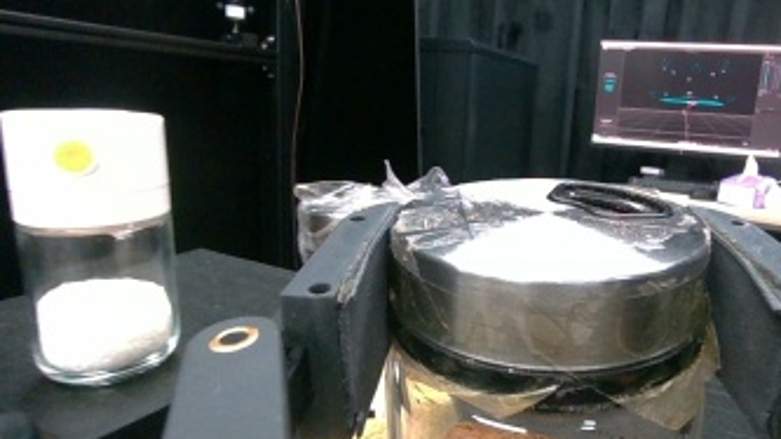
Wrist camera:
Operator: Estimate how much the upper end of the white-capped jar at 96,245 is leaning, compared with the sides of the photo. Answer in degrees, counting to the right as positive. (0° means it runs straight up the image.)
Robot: -4
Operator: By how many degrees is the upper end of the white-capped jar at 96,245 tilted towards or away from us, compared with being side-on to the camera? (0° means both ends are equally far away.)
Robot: Towards us by 19 degrees
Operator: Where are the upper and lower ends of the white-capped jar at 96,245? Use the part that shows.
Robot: 88,108 and 105,384
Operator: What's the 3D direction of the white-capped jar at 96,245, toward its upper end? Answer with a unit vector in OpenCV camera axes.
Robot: (0.06, -0.96, -0.27)
